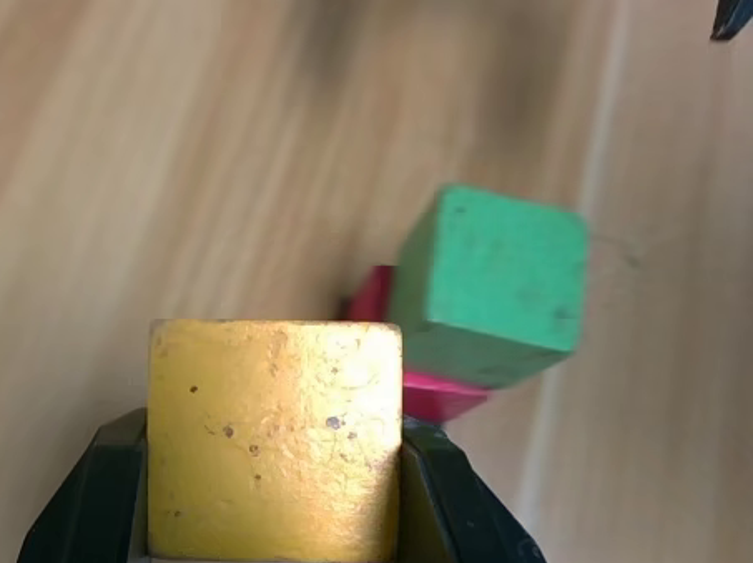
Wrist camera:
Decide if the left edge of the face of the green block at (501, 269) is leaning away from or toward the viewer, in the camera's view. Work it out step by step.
Normal (right, down, forward): [0.23, -0.39, -0.89]
Result: toward
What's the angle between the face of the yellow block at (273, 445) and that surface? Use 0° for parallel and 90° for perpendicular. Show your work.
Normal (right, down, forward): [0.20, -0.21, -0.96]
Other normal: [0.23, -0.39, -0.89]
Result: 11 degrees
